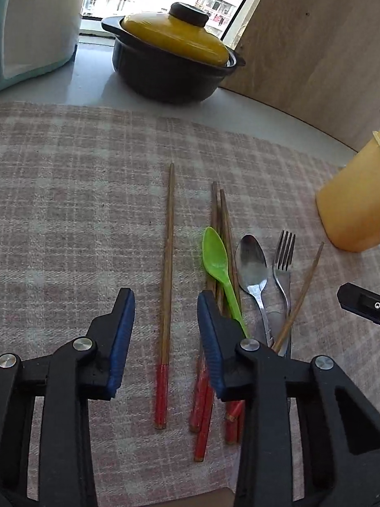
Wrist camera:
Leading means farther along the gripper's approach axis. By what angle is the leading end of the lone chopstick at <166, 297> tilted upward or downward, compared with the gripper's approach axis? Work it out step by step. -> Ends: upper <172, 163>; lower <159, 429>
Axis, lower to upper (right, down, forward): [0.00, -0.91, 0.41]
Fingers: [-0.11, -0.34, 0.93]
Result: 46° up
